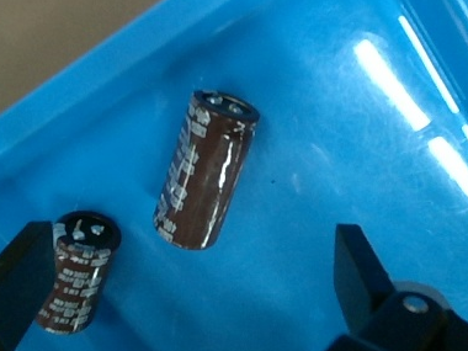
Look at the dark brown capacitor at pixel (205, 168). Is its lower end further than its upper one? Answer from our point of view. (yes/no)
Yes
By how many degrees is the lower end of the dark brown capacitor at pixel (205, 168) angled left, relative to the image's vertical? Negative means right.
19
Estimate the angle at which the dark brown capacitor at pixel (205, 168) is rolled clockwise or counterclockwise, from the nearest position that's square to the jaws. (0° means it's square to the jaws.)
Clockwise by 20 degrees
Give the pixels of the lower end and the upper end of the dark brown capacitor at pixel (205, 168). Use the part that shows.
(178, 245) and (230, 95)
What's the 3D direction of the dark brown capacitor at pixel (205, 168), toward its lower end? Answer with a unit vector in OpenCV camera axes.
x=-0.32, y=0.85, z=0.41
